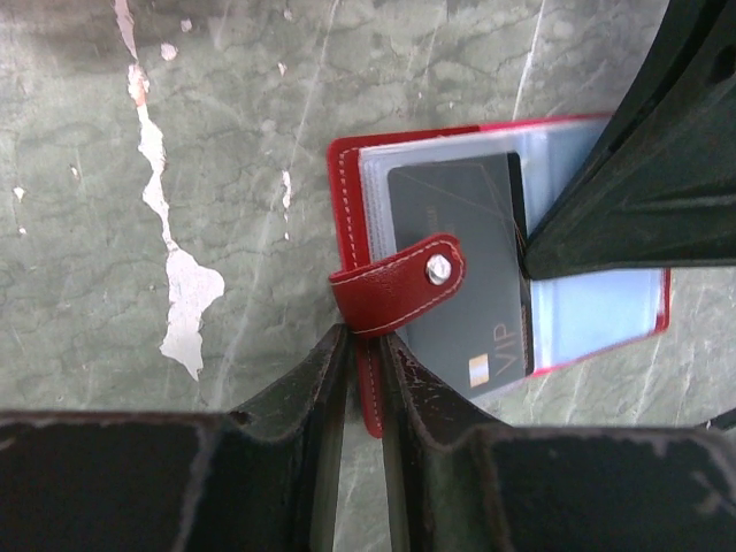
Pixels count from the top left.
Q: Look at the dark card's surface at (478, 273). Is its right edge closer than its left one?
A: No
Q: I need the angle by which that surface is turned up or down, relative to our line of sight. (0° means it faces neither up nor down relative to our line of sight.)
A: Down by 9°
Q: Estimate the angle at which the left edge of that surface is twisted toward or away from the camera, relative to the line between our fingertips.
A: Toward by 26°
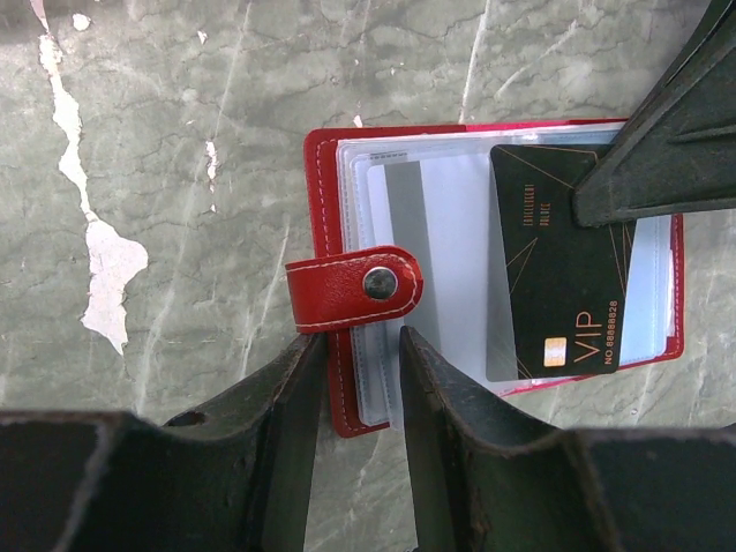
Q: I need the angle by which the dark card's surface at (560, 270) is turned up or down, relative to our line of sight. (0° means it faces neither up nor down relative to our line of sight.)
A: Down by 8°
